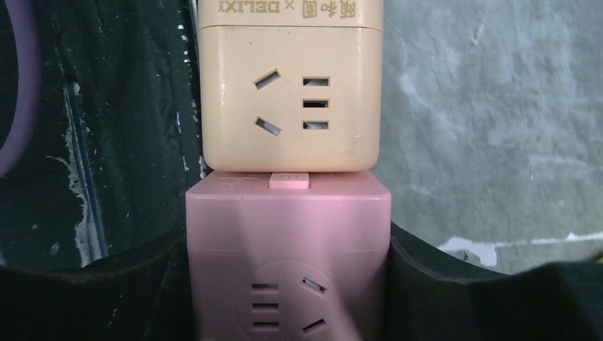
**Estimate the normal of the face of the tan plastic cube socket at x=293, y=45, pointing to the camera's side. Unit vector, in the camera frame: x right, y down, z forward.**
(-0.02, 0.14, -0.99)

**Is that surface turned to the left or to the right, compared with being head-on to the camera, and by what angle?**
2° left

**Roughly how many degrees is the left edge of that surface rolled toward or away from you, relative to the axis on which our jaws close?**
0°

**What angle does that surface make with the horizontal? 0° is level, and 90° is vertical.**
2°

